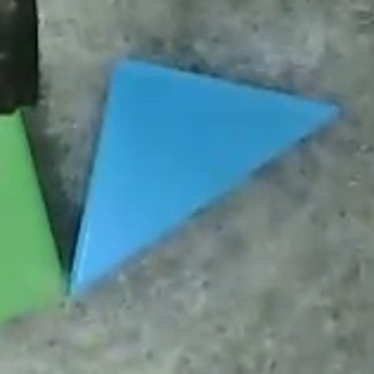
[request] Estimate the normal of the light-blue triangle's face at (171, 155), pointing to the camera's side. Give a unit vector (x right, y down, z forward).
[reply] x=0.12, y=0.15, z=-0.98
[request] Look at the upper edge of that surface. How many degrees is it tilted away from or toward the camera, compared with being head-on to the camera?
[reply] toward by 7 degrees
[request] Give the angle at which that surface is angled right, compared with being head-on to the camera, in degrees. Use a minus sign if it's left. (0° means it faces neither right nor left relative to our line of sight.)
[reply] 6
